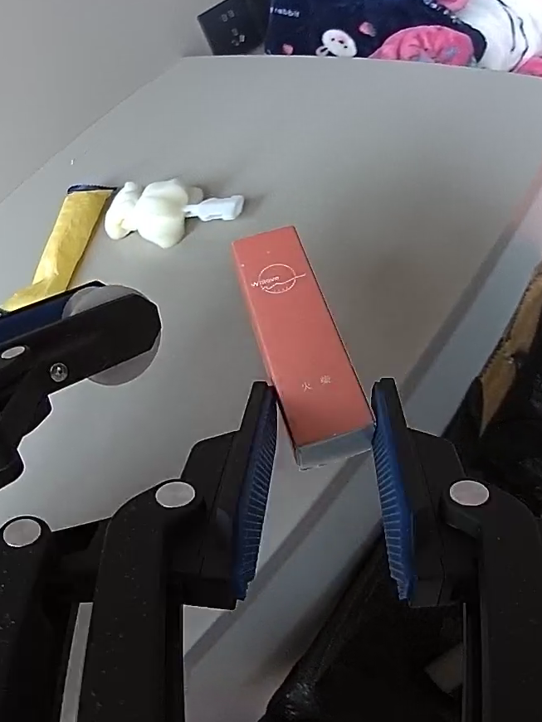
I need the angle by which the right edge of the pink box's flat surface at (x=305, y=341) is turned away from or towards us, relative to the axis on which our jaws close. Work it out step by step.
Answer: Normal (right, down, forward): [-0.17, -0.45, -0.88]
Line between the fingertips: [0.99, 0.01, -0.10]
Result: towards us by 5°
